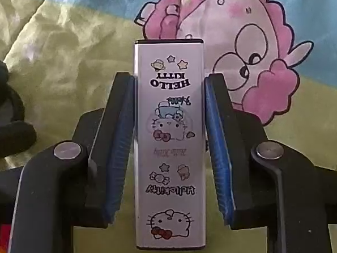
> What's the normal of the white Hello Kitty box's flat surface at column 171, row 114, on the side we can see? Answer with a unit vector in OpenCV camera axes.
[-0.09, -0.03, -1.00]
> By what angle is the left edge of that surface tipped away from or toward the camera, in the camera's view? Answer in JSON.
{"direction": "away", "degrees": 5}
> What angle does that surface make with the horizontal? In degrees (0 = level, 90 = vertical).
10 degrees.
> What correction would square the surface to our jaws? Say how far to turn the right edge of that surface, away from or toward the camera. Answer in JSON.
{"turn": "away", "degrees": 5}
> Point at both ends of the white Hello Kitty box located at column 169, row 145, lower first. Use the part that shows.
column 170, row 249 and column 168, row 39
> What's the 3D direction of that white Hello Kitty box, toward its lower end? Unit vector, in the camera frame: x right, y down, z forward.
[0.01, 1.00, 0.01]
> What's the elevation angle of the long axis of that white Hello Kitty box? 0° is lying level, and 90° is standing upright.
12 degrees.
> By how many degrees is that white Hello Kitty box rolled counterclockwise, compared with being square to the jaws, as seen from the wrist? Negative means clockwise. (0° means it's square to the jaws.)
1
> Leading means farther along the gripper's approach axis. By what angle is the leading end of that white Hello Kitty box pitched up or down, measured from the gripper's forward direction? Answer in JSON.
{"direction": "up", "degrees": 54}
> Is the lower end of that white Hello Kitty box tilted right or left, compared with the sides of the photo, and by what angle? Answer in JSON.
{"direction": "right", "degrees": 1}
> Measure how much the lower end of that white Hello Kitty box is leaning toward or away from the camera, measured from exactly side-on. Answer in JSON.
{"direction": "away", "degrees": 4}
